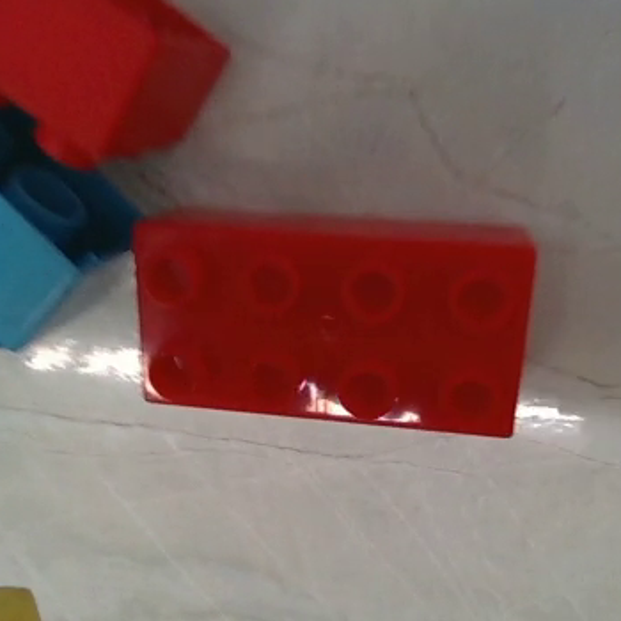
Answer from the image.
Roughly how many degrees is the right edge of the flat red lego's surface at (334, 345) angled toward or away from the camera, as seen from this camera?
Toward by 7°.

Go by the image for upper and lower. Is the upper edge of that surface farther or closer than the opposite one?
Closer.

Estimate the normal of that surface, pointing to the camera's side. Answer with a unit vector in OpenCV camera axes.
[-0.15, 0.28, -0.95]

